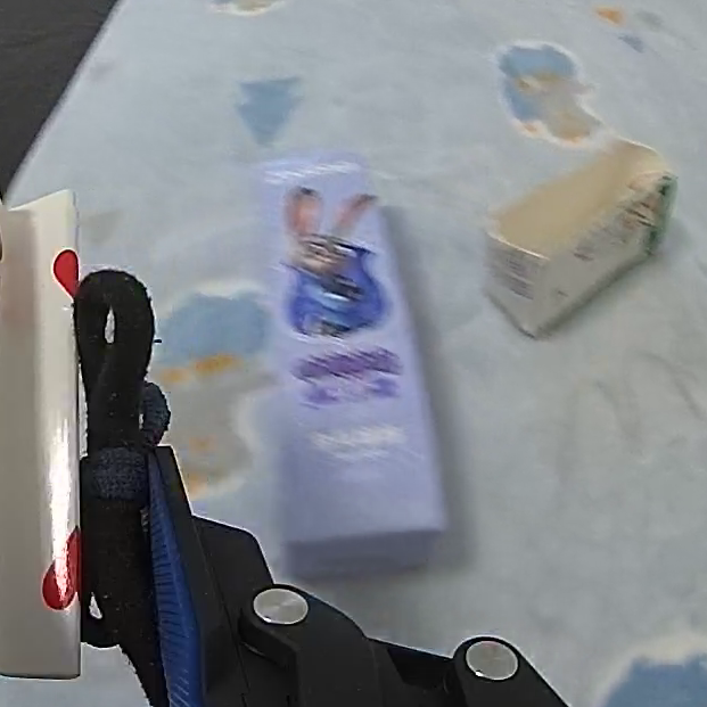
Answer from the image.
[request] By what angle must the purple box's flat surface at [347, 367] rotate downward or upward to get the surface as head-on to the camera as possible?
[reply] Turn it 34 degrees down.
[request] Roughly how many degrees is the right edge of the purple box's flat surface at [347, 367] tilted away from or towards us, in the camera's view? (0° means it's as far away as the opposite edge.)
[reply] 5 degrees away.
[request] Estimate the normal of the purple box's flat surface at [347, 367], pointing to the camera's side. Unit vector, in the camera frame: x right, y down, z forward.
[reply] (0.08, -0.58, -0.81)
